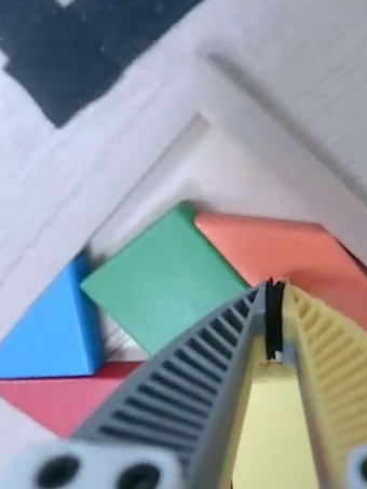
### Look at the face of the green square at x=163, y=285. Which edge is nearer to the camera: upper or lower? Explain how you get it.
Normal (right, down, forward): (-0.20, 0.37, -0.91)
Result: Upper.

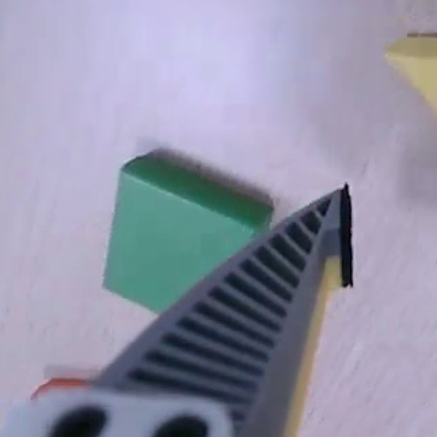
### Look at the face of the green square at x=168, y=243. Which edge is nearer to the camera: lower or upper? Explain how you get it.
Normal (right, down, forward): (-0.52, 0.45, -0.73)
Result: Upper.

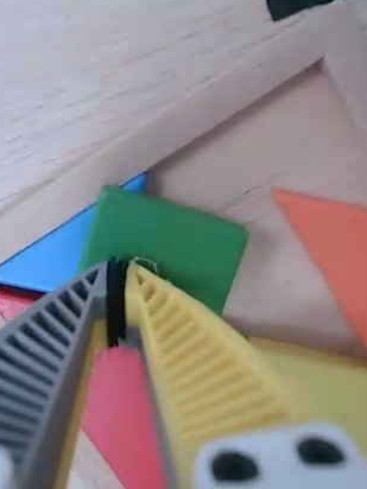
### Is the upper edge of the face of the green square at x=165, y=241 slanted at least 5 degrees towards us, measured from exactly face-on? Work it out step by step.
Normal (right, down, forward): (0.08, 0.26, -0.96)
Result: Yes.

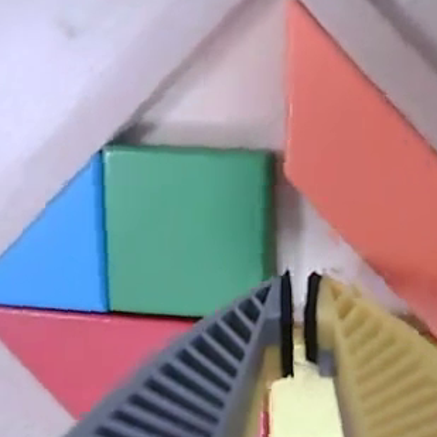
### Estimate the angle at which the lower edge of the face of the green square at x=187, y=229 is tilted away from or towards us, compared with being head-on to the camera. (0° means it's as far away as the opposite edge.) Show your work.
Normal (right, down, forward): (-0.28, 0.17, -0.94)
Result: Away by 12 degrees.

